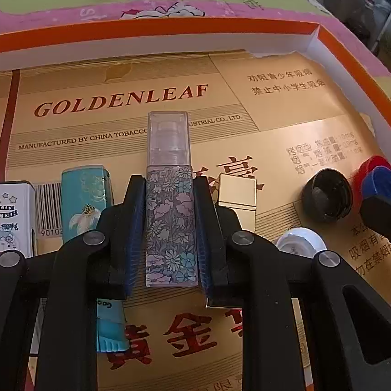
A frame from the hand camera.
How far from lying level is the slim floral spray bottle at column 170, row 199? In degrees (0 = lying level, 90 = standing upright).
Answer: 6°
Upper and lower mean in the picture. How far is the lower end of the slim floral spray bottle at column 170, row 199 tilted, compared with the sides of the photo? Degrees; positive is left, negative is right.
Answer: -2
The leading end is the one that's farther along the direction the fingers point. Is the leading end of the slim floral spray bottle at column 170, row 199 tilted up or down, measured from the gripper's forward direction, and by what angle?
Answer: 38° up
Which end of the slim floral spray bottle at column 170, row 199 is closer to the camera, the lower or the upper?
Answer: lower
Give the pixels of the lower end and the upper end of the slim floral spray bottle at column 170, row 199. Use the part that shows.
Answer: column 173, row 287 and column 167, row 111
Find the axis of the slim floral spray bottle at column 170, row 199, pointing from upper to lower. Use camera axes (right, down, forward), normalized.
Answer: [0.07, 0.94, -0.33]
